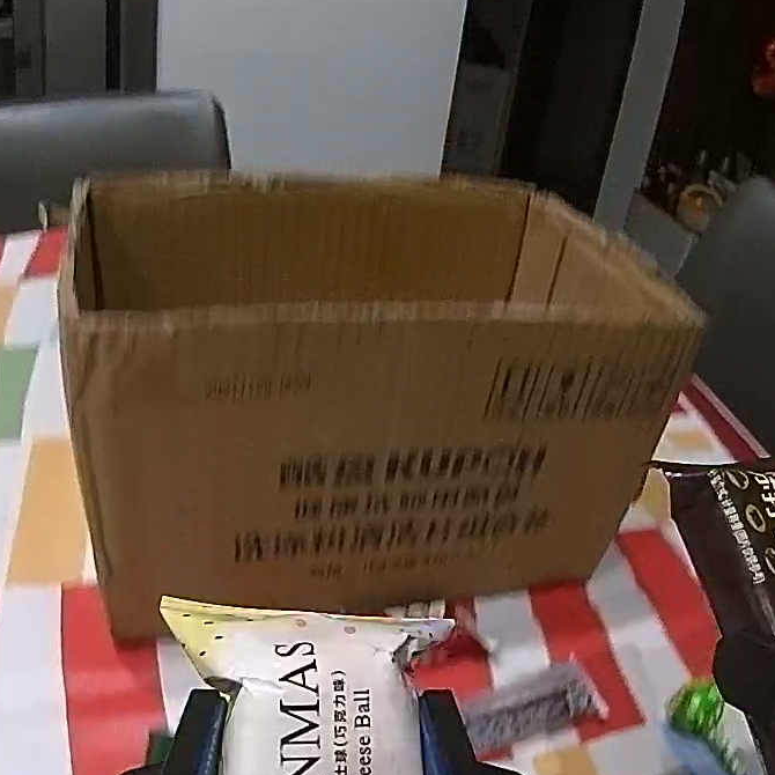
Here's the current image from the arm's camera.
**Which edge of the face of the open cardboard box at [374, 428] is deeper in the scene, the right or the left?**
the right edge

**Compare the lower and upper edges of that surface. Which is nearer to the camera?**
the upper edge

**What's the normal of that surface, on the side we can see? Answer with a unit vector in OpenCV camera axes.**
x=0.28, y=0.56, z=-0.77

